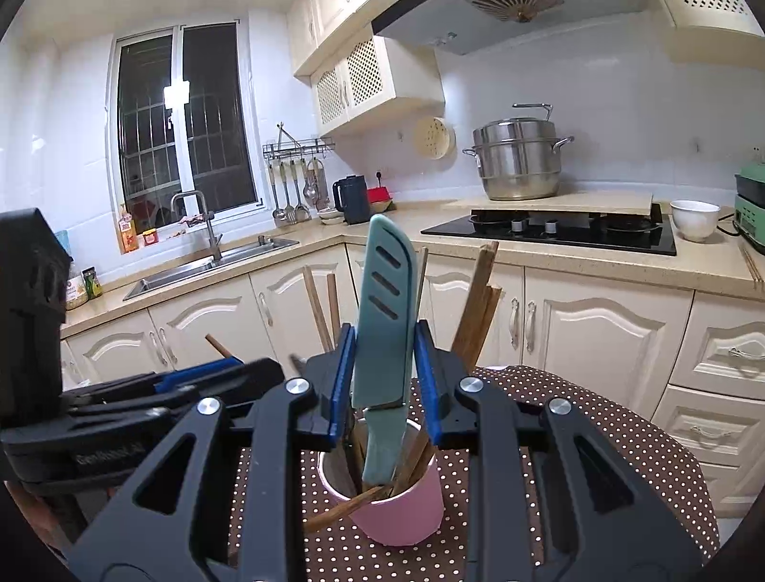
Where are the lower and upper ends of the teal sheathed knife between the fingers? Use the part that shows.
(381, 485) and (389, 215)
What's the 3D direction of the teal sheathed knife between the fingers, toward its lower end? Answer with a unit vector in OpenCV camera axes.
x=-0.02, y=0.97, z=0.26
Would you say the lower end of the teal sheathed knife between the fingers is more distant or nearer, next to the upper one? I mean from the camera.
more distant
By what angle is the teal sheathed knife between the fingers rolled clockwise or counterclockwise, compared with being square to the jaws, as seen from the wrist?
1 degree clockwise
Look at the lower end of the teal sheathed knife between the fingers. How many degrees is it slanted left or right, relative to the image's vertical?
2 degrees left
